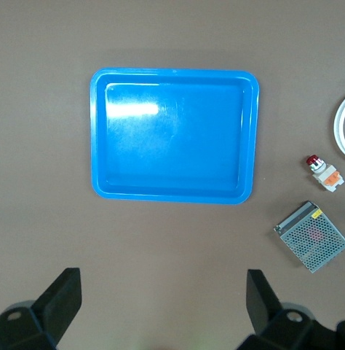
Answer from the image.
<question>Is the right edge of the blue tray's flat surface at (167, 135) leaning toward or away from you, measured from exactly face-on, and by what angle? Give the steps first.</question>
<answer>Normal (right, down, forward): (-0.07, 0.16, -0.99)
Result: Toward me by 5°.</answer>
